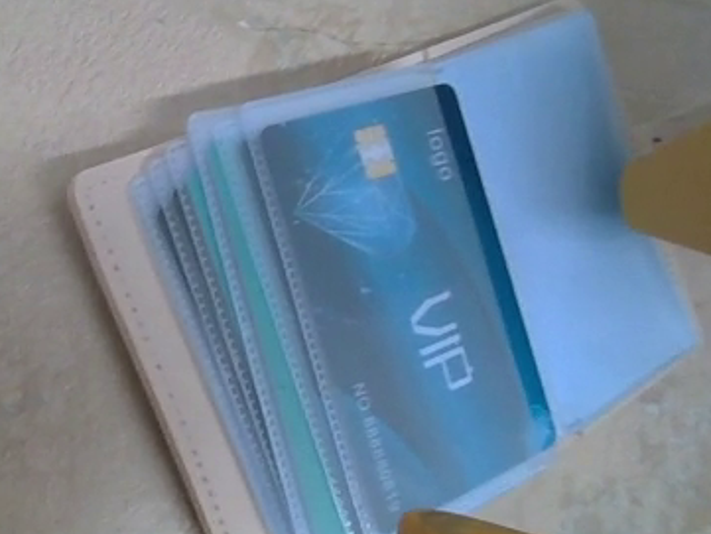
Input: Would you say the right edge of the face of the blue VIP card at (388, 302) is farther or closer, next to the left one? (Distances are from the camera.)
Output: farther
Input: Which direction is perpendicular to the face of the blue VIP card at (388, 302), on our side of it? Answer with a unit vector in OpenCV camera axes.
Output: [0.60, -0.10, -0.80]
